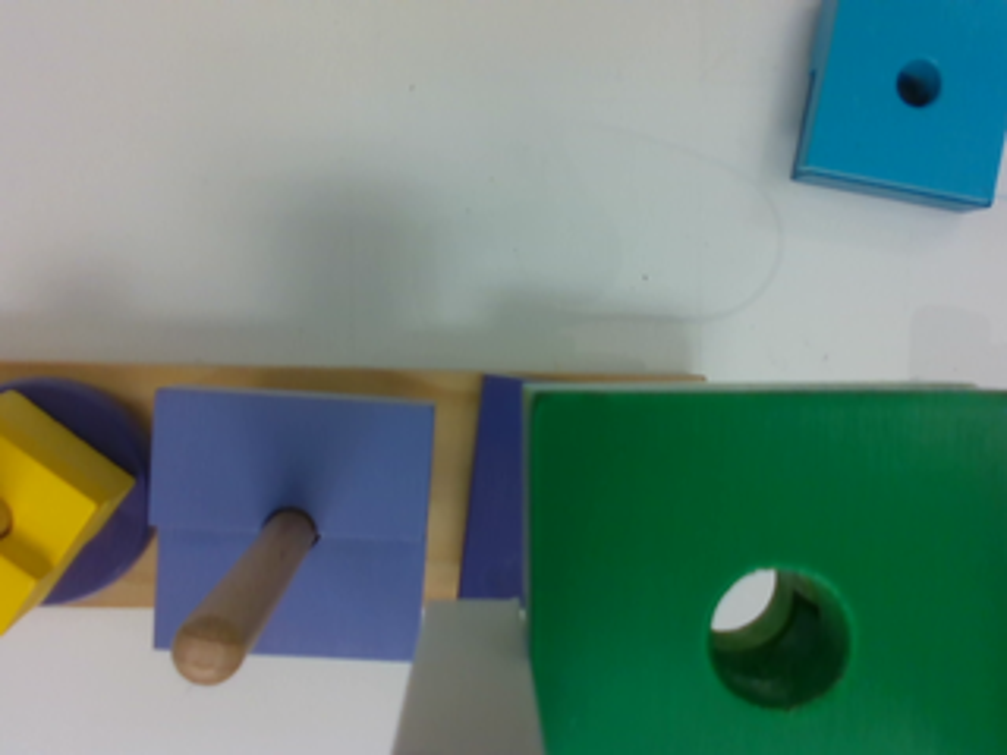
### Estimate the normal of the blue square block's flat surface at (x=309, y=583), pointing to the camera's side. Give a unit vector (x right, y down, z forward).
(0.10, 0.14, -0.98)

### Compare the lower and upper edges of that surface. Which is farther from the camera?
lower

